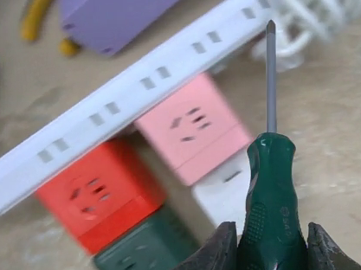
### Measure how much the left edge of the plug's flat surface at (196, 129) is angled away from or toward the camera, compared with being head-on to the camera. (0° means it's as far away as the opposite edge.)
4 degrees away

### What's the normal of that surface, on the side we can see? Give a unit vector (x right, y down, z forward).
[-0.11, 0.03, -0.99]

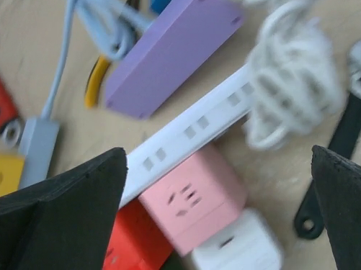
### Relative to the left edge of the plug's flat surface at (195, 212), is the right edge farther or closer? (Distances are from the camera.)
closer

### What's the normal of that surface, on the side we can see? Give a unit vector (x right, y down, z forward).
[-0.30, 0.10, -0.95]

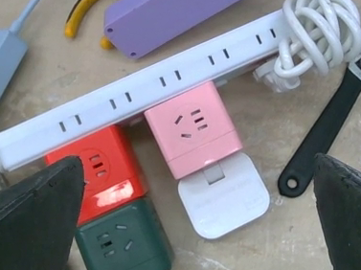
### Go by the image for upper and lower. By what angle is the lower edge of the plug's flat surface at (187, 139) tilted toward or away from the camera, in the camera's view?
2 degrees toward

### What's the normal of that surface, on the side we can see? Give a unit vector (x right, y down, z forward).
[-0.02, -0.04, -1.00]

